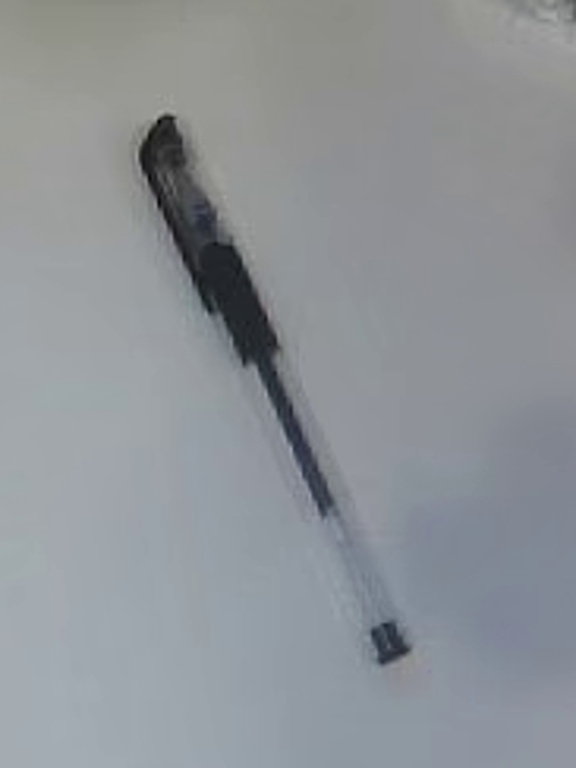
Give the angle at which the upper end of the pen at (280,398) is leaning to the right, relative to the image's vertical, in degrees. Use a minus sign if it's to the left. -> -26
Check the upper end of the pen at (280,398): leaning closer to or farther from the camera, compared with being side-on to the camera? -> Farther from the camera.
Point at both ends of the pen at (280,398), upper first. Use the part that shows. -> (148,124) and (404,658)
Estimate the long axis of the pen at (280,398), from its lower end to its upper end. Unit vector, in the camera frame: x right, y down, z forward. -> x=-0.42, y=-0.87, z=0.25
